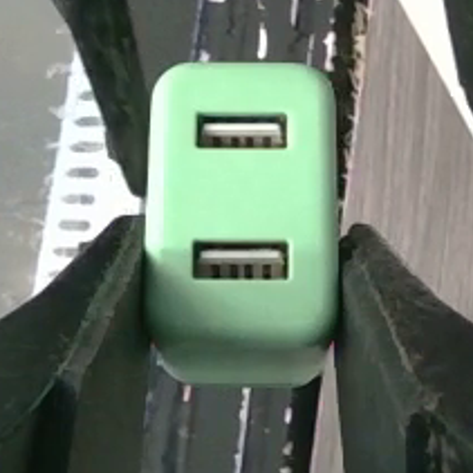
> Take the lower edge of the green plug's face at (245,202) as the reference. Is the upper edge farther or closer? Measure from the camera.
farther
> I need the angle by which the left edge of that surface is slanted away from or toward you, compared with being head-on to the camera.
1 degree away
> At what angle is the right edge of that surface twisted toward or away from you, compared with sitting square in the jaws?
1 degree toward
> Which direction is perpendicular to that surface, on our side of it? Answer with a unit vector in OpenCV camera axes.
x=-0.03, y=-0.24, z=-0.97
